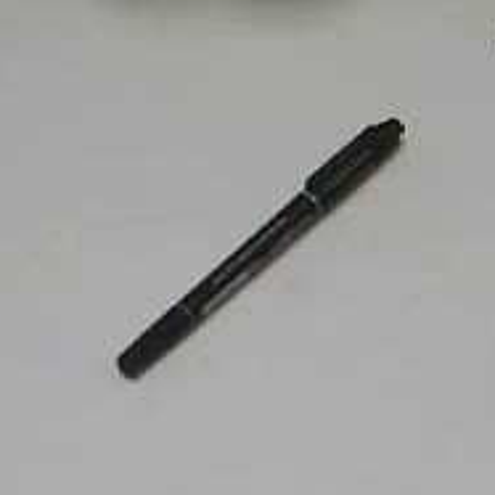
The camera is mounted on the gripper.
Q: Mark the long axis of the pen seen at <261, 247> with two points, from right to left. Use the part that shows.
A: <400, 122> and <120, 372>
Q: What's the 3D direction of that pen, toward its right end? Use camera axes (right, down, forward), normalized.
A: [0.68, -0.60, 0.42]
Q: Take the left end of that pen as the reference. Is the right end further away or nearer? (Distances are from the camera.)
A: further away
